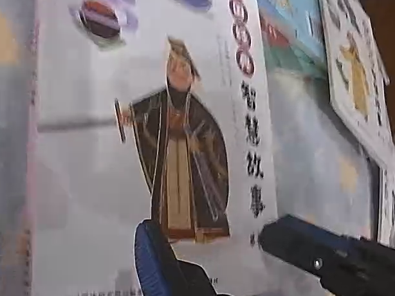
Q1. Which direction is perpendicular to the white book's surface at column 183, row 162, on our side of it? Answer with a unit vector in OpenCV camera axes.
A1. [0.77, -0.20, -0.60]

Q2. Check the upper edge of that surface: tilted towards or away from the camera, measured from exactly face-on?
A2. Away.

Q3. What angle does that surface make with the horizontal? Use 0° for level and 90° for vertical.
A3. 1°.

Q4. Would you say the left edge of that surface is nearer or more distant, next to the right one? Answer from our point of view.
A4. Nearer.

